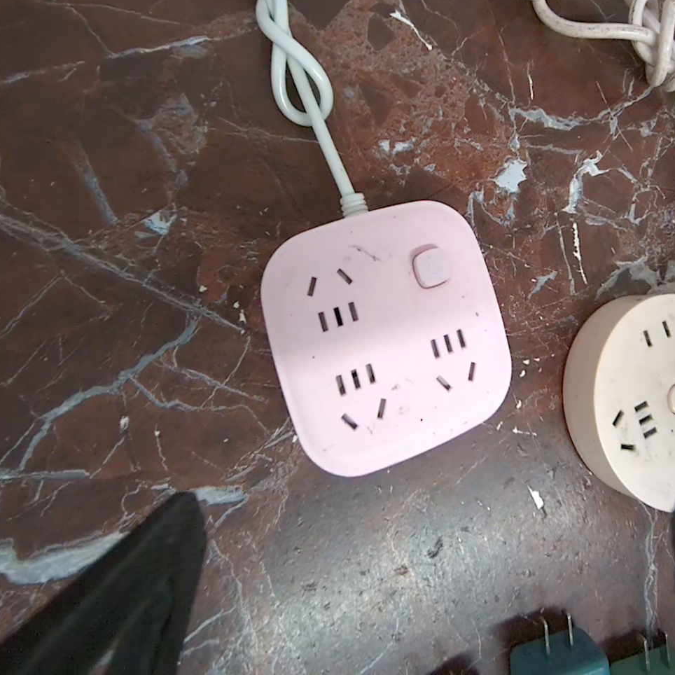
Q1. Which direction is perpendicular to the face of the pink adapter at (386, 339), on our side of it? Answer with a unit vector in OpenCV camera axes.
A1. x=0.07, y=0.03, z=-1.00

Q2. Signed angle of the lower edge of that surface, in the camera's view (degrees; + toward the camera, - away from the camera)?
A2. -2

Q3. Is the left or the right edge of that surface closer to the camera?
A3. The left edge

